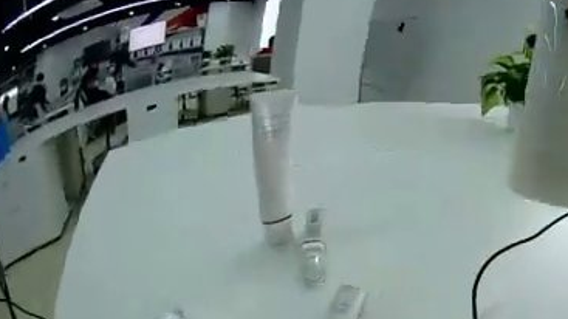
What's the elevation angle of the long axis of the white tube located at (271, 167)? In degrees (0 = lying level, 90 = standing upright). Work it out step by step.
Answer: Ends: upper (272, 91); lower (278, 243)
Axis, lower to upper (right, down, forward): x=-0.04, y=-0.96, z=-0.29
Up: x=-0.04, y=-0.94, z=-0.33
Result: 88 degrees.
